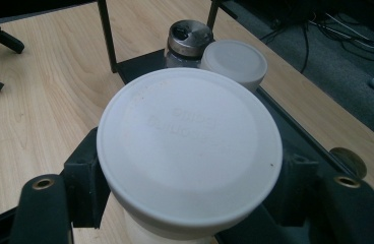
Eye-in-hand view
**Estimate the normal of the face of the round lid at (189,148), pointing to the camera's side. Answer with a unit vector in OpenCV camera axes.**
x=0.12, y=-0.56, z=-0.82

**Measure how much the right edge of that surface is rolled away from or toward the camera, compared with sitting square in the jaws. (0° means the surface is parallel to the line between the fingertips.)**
0°.

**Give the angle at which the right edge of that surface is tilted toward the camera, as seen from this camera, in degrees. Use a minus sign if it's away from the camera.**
-9

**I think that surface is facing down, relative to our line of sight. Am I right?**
Nope.

